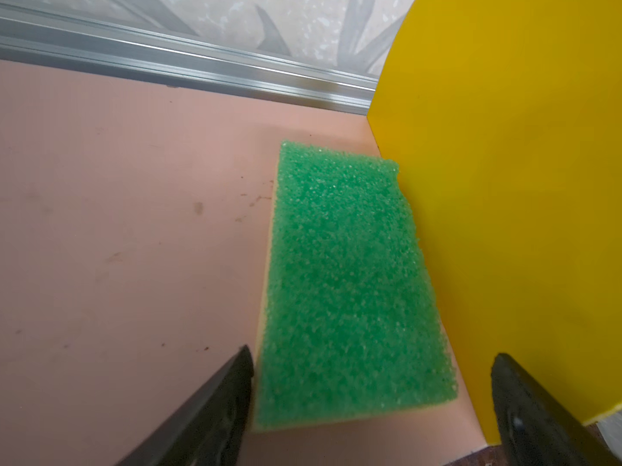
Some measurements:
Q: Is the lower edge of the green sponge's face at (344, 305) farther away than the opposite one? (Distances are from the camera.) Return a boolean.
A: False
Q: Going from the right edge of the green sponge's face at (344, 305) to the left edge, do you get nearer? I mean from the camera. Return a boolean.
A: True
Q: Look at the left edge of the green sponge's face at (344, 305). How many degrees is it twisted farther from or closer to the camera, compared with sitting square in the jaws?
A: 19° closer.
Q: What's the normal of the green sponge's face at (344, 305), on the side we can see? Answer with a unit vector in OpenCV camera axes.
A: (0.18, -0.56, -0.81)
